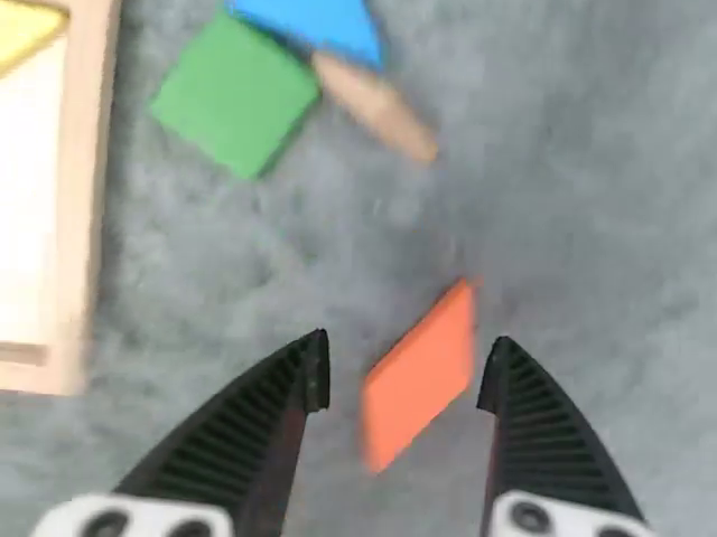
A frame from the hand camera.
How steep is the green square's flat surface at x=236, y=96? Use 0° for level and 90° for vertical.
2°
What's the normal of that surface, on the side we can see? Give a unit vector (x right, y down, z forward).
[0.09, 0.26, -0.96]
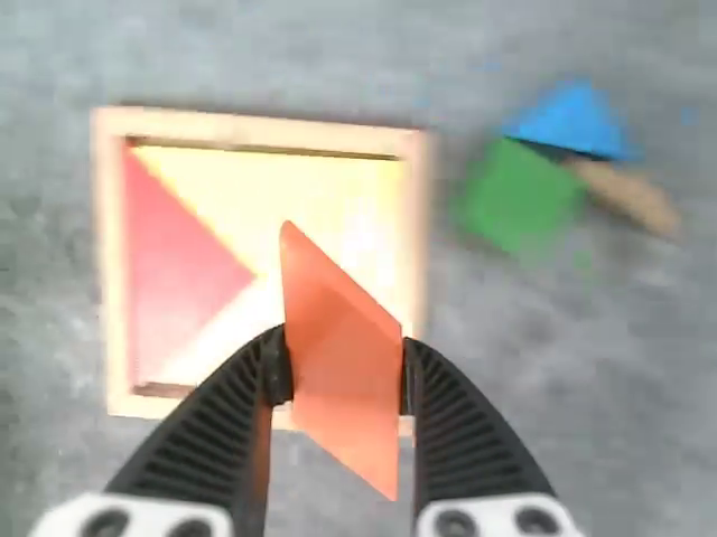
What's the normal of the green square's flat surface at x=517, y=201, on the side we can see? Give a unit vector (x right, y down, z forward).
[-0.06, 0.23, -0.97]
